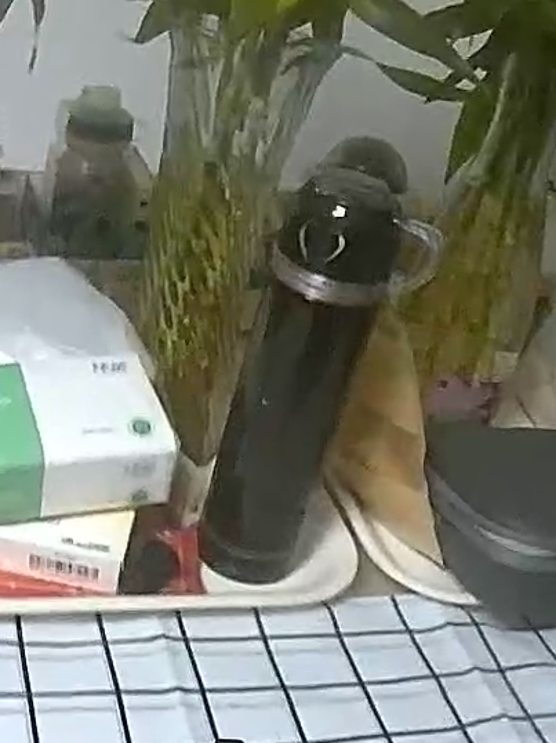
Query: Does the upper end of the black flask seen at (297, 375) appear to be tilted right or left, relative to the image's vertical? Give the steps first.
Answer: Ends: upper (365, 172); lower (234, 580)
Result: right
